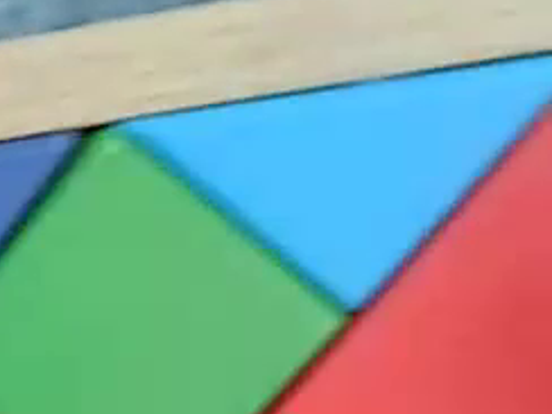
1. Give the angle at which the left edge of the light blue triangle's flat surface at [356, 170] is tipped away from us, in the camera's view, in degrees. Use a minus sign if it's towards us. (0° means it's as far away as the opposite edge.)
-24
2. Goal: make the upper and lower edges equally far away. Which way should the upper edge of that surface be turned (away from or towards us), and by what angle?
Turn it 7 deg away from us
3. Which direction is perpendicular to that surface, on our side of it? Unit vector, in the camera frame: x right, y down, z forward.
[0.35, 0.13, -0.93]
